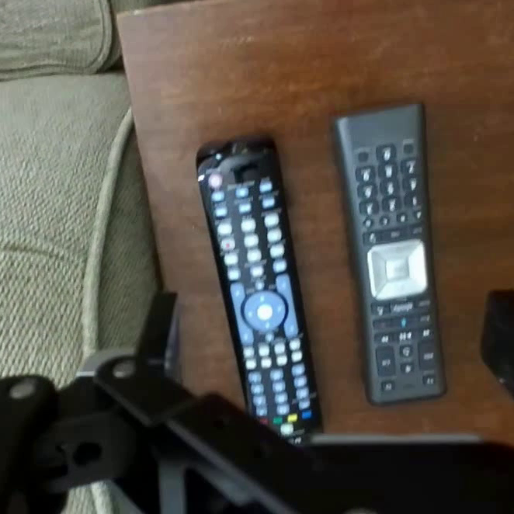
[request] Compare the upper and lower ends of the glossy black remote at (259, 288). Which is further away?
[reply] The lower end
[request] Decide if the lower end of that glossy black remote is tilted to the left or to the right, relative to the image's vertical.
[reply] To the right
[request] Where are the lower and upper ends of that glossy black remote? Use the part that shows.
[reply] (285, 444) and (234, 139)
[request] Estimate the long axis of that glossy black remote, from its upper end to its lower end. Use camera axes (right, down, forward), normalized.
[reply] [0.15, 0.93, 0.32]
